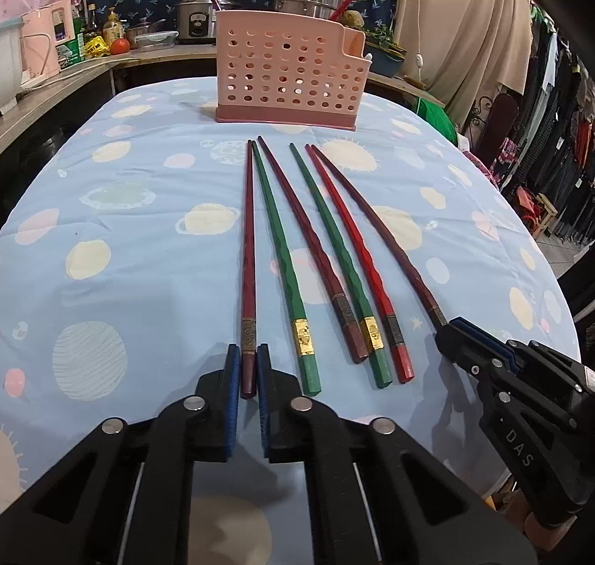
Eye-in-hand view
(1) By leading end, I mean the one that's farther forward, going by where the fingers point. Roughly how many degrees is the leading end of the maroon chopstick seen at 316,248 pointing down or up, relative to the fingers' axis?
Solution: Up by 41 deg.
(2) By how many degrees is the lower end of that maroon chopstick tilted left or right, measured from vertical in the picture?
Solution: Right by 25 deg.
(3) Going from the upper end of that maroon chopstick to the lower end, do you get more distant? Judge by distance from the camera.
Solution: No.
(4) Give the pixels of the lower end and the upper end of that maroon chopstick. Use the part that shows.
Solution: 362,361 and 260,139
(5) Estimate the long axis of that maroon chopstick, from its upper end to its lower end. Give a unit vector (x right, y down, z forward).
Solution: (0.29, 0.82, -0.50)
